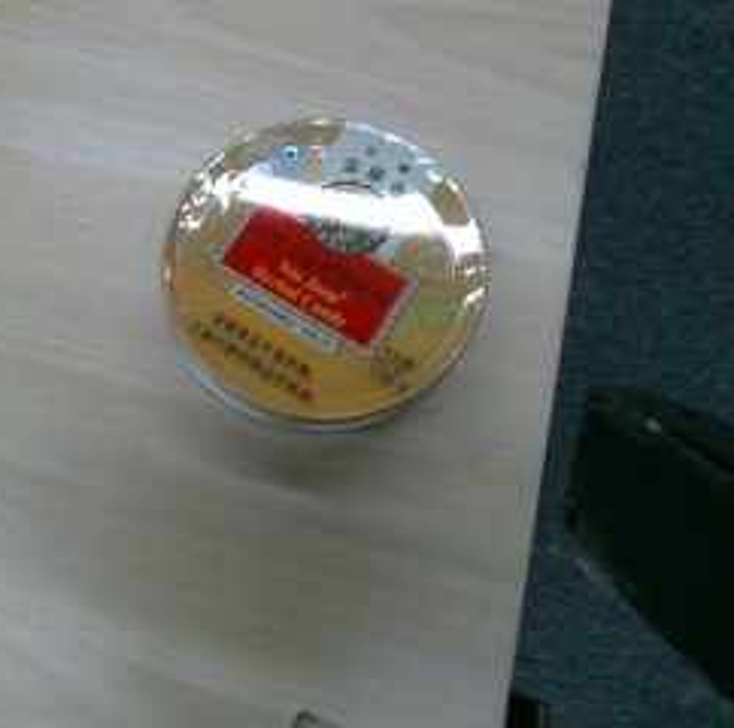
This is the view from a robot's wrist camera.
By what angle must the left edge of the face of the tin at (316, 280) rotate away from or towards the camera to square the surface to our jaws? Turn it towards the camera by 5°.
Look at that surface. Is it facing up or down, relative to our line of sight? Up.
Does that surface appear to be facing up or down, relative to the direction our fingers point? Up.
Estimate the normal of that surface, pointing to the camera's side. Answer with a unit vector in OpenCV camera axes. [0.17, -0.23, -0.96]
